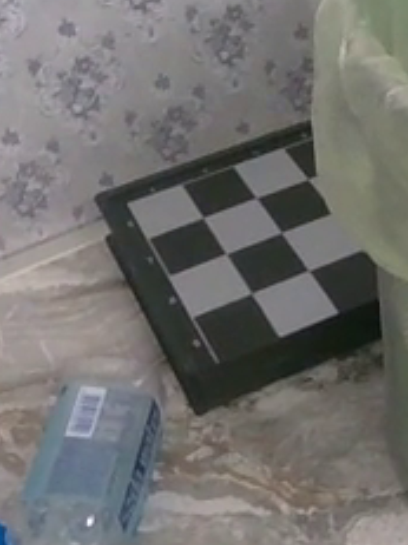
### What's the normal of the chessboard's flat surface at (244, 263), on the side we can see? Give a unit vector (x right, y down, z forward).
(-0.12, -0.69, -0.71)

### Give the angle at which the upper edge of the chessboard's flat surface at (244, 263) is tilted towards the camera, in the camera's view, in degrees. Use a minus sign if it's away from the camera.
-45

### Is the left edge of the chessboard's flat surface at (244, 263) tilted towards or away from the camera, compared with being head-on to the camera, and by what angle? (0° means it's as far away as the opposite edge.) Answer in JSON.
{"direction": "away", "degrees": 8}

